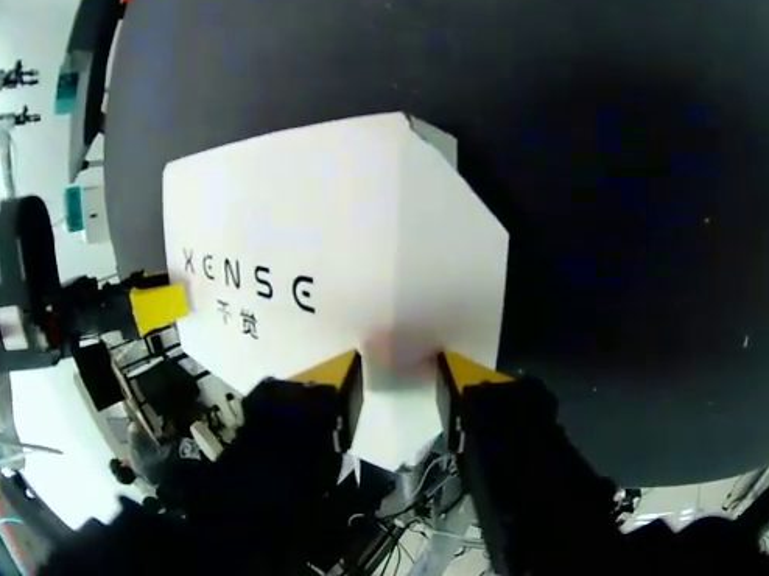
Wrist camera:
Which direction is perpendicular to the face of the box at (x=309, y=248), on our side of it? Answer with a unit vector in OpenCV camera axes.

[-0.53, 0.25, -0.81]

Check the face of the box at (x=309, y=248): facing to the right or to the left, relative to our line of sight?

Left

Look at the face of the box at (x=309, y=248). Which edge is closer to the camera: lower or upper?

Upper

